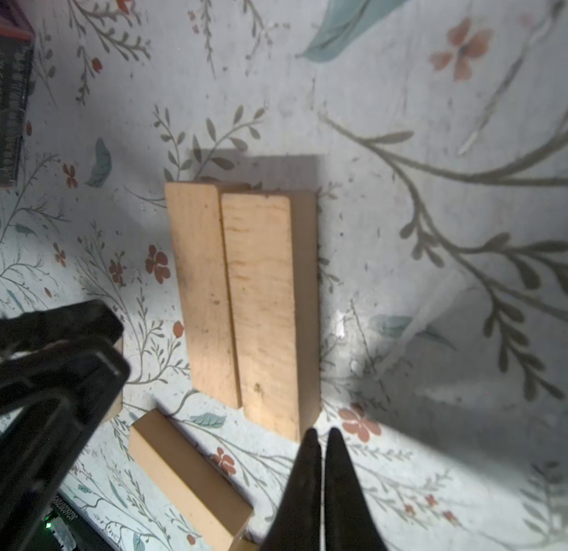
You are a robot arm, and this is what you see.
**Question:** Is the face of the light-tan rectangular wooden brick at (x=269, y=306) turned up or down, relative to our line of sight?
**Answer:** Down

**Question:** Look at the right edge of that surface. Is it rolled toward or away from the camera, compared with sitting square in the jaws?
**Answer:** Toward the camera

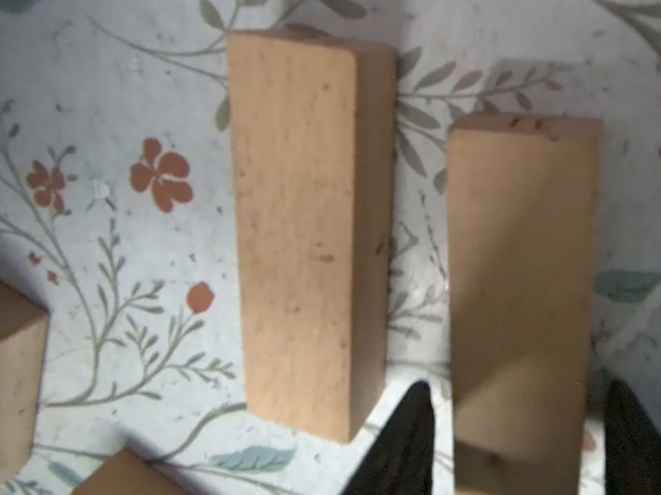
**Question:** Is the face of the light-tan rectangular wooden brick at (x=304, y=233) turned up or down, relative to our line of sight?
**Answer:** Down

